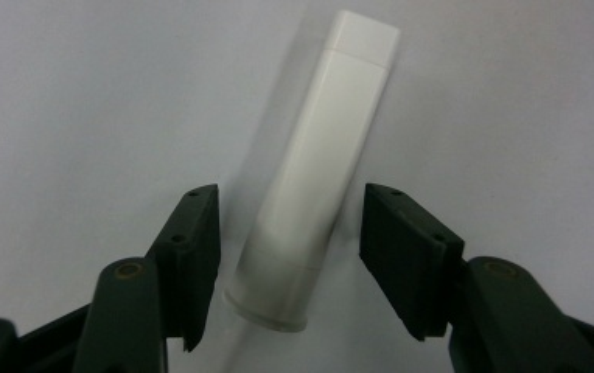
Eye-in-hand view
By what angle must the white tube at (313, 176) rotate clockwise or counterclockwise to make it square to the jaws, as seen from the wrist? turn it 21° counterclockwise
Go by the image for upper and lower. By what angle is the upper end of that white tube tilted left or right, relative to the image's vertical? 20° right
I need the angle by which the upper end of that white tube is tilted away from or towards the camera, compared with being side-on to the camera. 5° away from the camera
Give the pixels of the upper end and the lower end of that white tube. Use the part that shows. (371, 19) and (258, 323)
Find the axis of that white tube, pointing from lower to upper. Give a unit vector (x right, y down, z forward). x=0.35, y=-0.94, z=0.02
